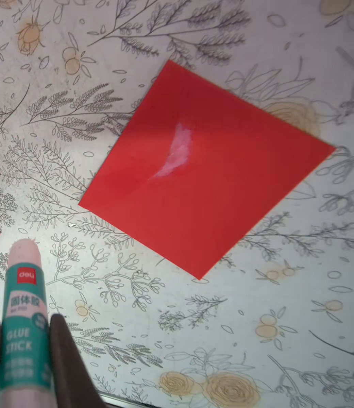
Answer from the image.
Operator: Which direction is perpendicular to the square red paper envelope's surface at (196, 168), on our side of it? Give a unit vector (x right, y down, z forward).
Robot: x=0.26, y=0.31, z=-0.91
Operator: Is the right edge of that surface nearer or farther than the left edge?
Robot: Farther.
